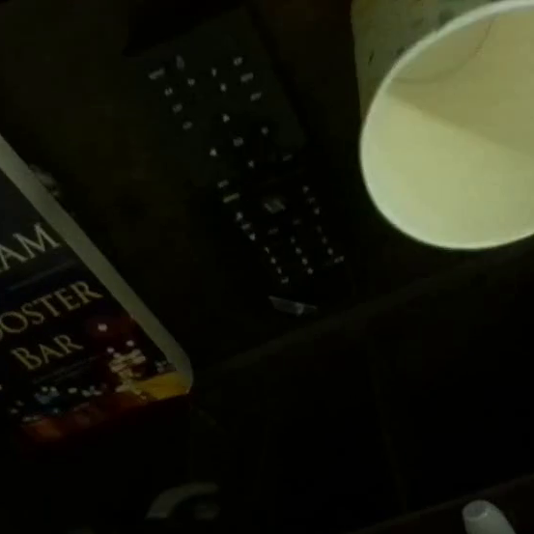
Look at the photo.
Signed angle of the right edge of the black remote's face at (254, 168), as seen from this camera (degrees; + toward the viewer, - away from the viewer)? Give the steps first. Normal (right, down, forward): x=0.11, y=0.66, z=-0.75
Result: -6
